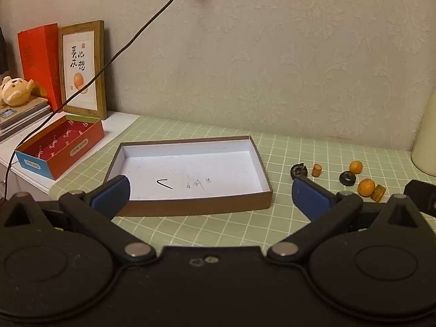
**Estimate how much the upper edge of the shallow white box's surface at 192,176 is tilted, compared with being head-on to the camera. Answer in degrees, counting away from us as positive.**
51

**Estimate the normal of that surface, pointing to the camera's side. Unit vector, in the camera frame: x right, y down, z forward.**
(-0.02, -0.81, -0.59)

